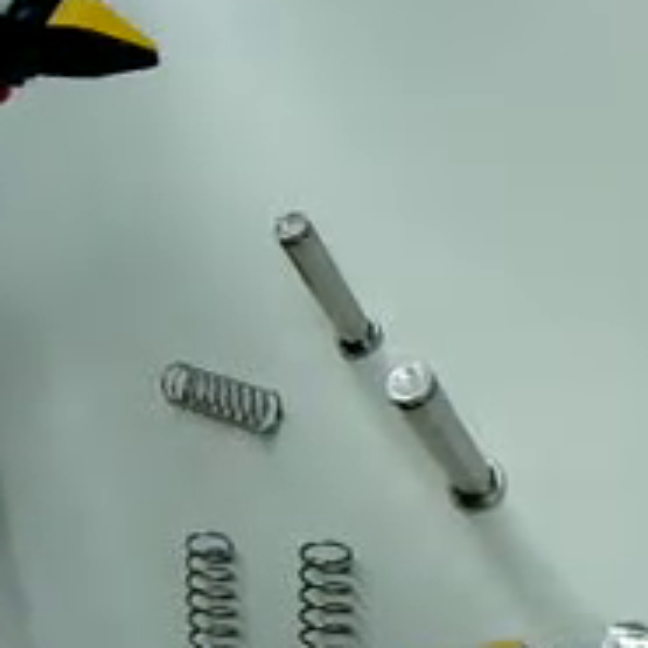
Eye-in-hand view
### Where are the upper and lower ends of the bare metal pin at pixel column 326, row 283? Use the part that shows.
column 285, row 214 and column 369, row 351

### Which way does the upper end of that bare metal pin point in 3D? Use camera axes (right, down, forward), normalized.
x=-0.40, y=-0.58, z=-0.71

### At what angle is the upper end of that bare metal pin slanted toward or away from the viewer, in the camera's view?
43° toward

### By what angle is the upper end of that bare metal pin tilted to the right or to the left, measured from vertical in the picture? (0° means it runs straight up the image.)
32° left

